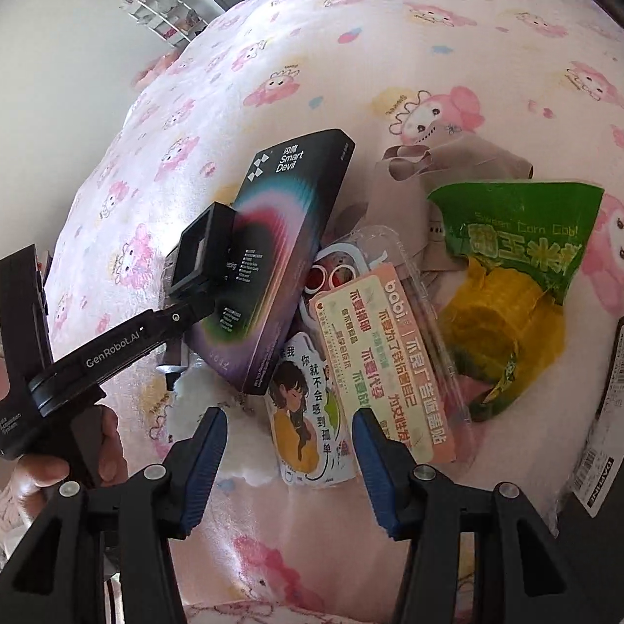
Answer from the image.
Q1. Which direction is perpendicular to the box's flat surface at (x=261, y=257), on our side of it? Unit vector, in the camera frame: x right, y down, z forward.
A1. (-0.61, -0.19, -0.77)

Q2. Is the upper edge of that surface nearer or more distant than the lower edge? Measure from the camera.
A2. More distant.

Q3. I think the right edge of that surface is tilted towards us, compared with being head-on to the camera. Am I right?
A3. Yes.

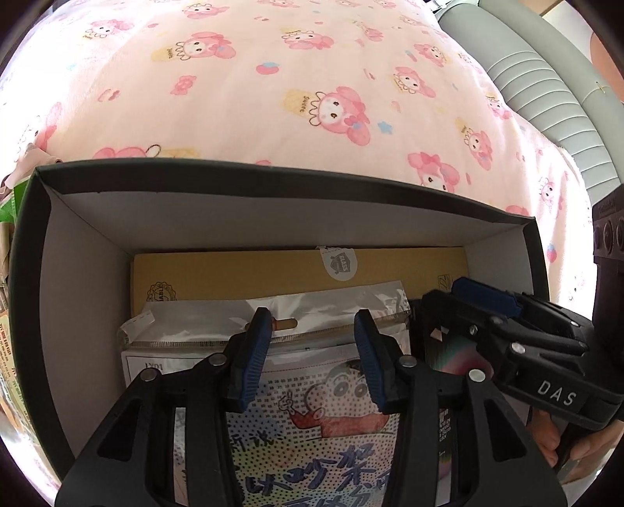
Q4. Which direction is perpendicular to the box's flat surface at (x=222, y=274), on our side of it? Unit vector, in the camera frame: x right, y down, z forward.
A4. (0.33, -0.32, -0.89)

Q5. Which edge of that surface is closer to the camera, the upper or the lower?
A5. The lower edge.

